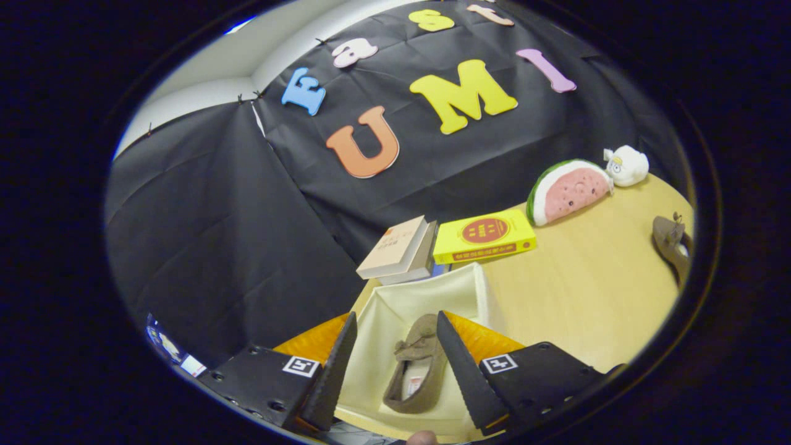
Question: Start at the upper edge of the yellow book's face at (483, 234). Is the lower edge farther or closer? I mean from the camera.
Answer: closer

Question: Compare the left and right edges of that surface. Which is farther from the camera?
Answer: the left edge

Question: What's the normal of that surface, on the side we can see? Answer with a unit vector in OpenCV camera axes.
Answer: [-0.43, -0.82, -0.37]

